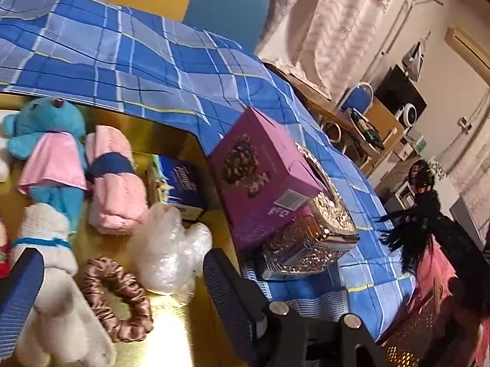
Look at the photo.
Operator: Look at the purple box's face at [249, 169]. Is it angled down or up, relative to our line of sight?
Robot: Up.
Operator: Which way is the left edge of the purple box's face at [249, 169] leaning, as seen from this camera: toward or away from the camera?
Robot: Away.
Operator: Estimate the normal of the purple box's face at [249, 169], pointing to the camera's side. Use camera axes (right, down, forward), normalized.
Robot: (-0.70, -0.25, -0.67)
